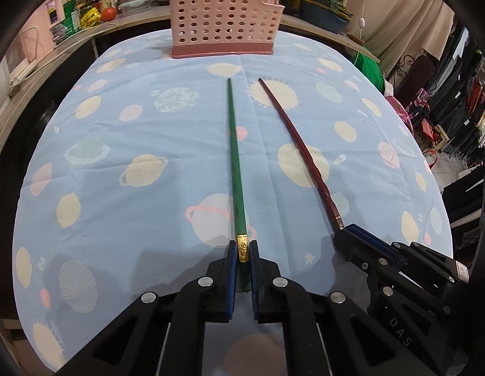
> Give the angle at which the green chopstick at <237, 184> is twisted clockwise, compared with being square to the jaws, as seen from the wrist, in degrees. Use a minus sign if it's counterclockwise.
-7
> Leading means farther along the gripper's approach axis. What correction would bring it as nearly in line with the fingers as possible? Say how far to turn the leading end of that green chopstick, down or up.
Turn it down by 51°.
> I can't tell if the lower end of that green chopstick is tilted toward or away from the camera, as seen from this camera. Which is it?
Toward the camera.
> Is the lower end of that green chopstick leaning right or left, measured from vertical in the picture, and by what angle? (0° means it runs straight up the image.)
Right by 5°.
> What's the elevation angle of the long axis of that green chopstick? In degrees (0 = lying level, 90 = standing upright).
1°.
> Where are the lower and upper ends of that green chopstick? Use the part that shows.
<246, 291> and <228, 78>
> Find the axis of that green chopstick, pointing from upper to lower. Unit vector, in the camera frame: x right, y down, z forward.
x=0.09, y=0.89, z=-0.45
